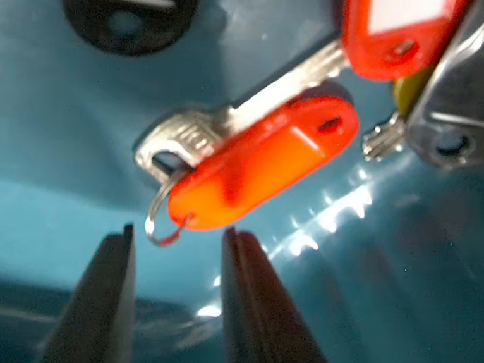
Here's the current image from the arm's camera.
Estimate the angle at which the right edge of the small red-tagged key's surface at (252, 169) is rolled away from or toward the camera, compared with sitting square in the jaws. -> away by 5°
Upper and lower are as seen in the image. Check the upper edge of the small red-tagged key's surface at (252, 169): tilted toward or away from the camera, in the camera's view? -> toward
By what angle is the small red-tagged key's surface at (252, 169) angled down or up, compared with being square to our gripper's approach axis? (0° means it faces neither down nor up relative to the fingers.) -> down by 2°
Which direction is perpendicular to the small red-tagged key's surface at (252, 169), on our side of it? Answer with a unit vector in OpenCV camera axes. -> (0.22, 0.74, -0.63)
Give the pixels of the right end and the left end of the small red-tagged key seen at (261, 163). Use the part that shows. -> (351, 105) and (172, 221)
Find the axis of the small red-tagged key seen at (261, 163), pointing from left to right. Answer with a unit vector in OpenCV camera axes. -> (0.83, -0.49, -0.27)
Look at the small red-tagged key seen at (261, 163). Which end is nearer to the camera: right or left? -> right
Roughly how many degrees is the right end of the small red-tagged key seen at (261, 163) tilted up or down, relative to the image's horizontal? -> up by 33°
